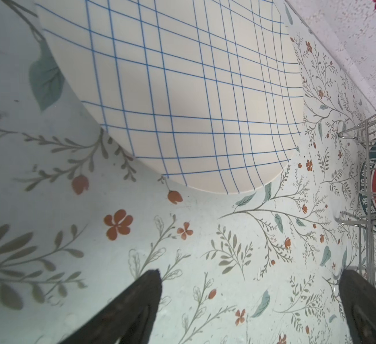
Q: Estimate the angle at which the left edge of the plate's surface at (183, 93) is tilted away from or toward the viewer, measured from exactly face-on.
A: Toward by 26 degrees.
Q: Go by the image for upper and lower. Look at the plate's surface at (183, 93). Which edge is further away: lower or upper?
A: Upper.
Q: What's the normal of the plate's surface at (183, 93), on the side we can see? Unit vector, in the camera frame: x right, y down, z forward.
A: x=0.39, y=-0.13, z=-0.91
